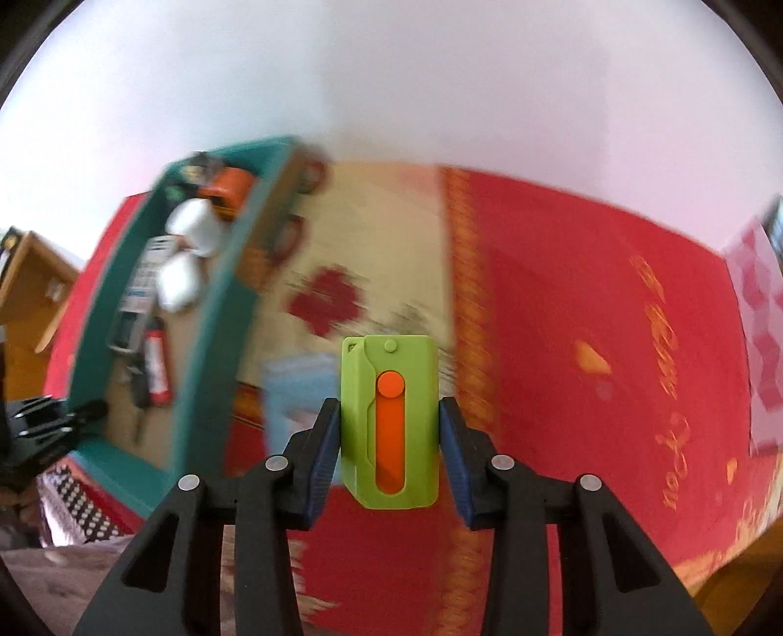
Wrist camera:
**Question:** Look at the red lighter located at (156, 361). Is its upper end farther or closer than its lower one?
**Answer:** Farther

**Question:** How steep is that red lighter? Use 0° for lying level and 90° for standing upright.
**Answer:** 0 degrees

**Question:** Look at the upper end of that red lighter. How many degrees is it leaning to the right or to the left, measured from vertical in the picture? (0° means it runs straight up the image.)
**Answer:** 5 degrees to the left

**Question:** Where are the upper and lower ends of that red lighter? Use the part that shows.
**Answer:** (154, 316) and (162, 406)

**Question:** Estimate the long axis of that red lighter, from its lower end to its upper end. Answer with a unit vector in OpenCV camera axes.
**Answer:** x=-0.40, y=-0.83, z=0.39

